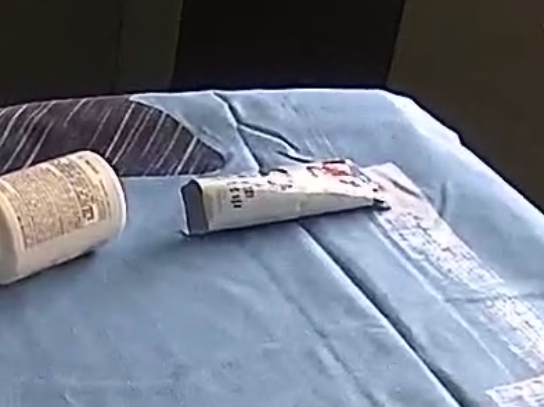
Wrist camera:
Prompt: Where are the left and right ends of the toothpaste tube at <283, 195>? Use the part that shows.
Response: <181, 212> and <385, 180>

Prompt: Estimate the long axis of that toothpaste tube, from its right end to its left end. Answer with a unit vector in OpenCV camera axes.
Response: x=-0.78, y=0.13, z=-0.61

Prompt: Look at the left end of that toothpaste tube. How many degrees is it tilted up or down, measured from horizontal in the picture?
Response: 9° down.

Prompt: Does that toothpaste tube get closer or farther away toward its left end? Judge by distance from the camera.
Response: Closer.

